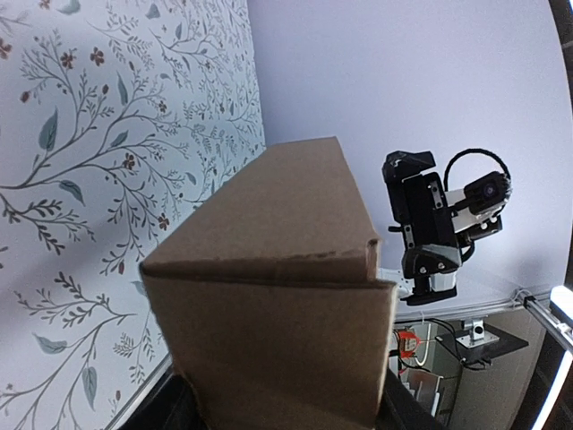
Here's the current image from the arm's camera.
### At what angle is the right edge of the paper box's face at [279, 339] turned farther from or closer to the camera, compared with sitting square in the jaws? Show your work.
Normal (right, down, forward): (-0.12, 0.33, -0.94)
Line between the fingertips: (1.00, 0.00, 0.01)
Result: Closer by 7°

